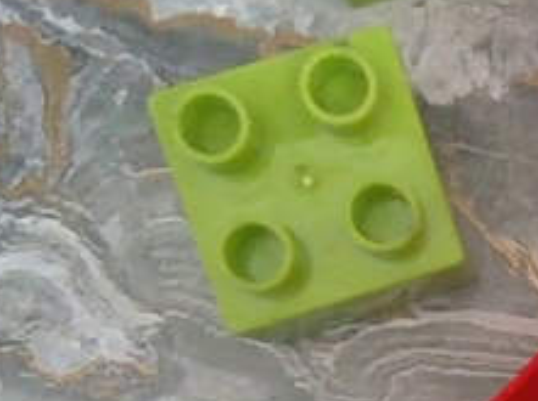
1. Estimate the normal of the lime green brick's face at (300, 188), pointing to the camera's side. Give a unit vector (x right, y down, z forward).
x=-0.28, y=-0.20, z=-0.94
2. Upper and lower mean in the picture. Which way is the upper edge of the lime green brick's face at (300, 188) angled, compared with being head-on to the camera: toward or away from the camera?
Away
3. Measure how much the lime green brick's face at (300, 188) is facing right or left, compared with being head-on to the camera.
15° left
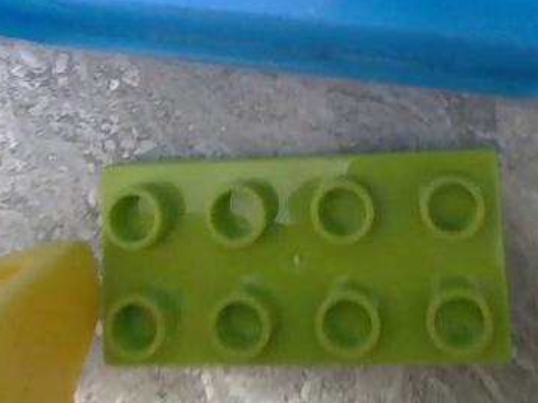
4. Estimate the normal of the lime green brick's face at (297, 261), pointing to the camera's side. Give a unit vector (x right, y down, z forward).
x=-0.23, y=0.10, z=-0.97
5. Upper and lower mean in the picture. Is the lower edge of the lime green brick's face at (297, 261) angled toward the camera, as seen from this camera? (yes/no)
No
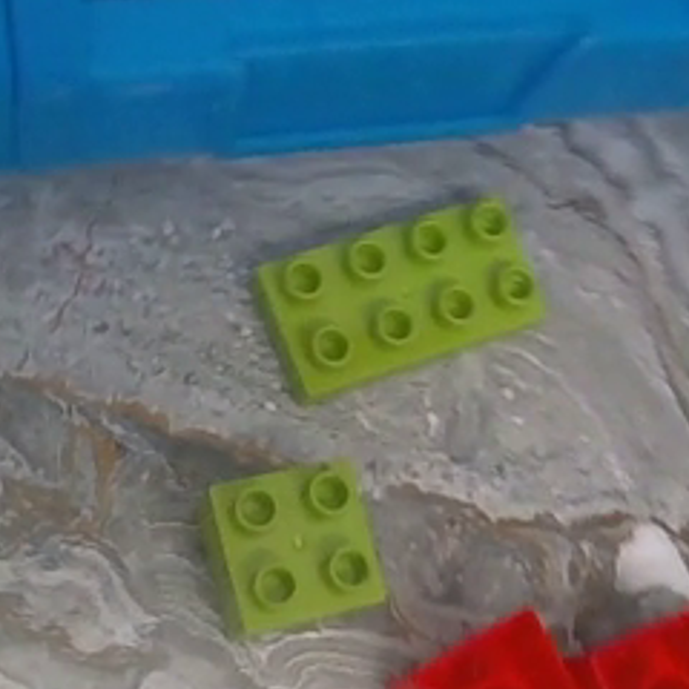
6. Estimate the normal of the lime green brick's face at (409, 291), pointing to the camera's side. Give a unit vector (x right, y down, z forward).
x=0.28, y=-0.37, z=-0.89
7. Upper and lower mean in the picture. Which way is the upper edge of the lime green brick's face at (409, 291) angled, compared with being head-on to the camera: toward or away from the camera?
Away
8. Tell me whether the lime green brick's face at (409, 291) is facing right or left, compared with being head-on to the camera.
Right
